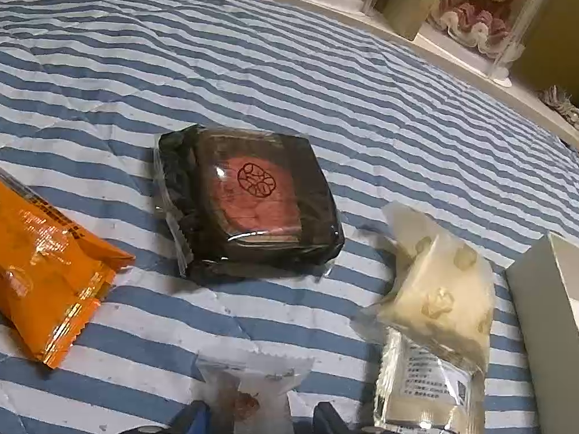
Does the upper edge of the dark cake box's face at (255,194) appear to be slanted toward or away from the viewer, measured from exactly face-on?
Away.
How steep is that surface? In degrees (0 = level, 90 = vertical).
7°.
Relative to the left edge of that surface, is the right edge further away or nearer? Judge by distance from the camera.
Further away.
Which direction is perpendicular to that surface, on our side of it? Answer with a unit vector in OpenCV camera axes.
[0.41, -0.54, -0.74]
